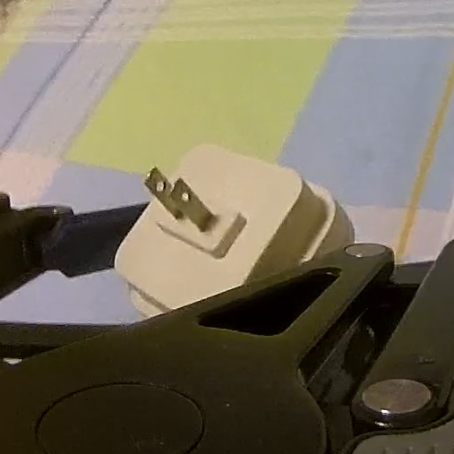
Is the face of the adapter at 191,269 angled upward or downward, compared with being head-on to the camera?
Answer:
upward
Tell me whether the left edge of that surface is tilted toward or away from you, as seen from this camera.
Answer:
away from me
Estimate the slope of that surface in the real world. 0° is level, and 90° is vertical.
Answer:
3 degrees
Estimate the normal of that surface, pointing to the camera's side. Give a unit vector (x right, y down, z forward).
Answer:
[-0.54, -0.51, -0.67]
